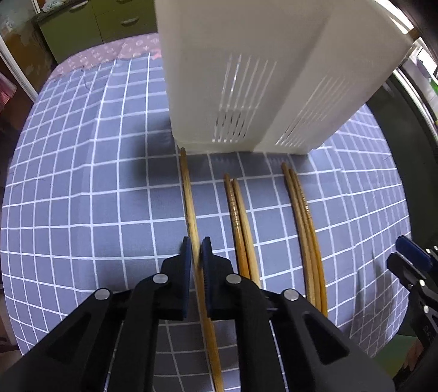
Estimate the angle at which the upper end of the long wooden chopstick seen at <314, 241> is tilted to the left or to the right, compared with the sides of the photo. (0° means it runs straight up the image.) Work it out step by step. Ends: upper <292, 168>; lower <324, 317>
Result: 12 degrees left.
